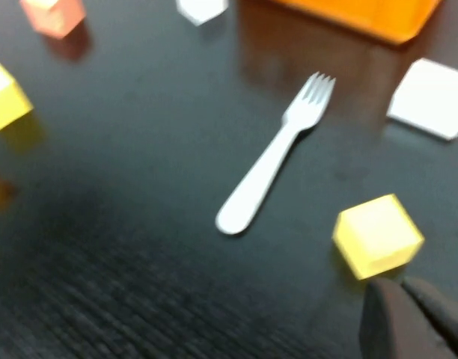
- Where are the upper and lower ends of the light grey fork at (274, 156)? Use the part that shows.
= (328, 75) and (223, 232)
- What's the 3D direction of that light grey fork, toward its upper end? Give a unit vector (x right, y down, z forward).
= [0.51, -0.71, 0.48]
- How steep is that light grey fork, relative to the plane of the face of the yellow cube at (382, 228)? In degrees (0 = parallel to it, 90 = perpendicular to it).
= 4°.
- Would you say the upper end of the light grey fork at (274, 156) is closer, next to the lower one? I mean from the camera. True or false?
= False.
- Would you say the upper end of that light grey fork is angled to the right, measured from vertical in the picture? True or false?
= True.
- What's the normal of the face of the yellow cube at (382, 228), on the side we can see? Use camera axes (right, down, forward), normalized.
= [-0.06, -0.51, -0.86]
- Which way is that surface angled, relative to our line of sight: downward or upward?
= Up.
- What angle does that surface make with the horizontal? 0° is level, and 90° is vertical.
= 3°.
